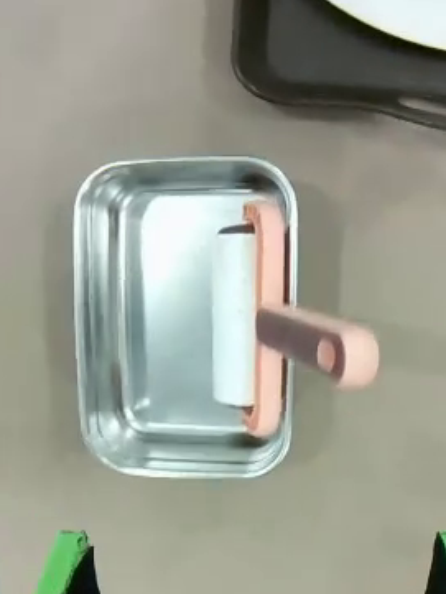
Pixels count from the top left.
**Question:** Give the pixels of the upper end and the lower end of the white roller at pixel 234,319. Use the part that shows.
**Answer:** 233,232 and 235,405

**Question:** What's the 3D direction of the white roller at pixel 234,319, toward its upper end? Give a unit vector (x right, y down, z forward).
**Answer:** [-0.01, -1.00, -0.08]

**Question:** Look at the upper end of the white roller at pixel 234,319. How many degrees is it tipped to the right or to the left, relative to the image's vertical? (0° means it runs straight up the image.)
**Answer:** 1° left

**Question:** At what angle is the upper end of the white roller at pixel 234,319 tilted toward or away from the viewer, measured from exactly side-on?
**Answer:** 7° toward

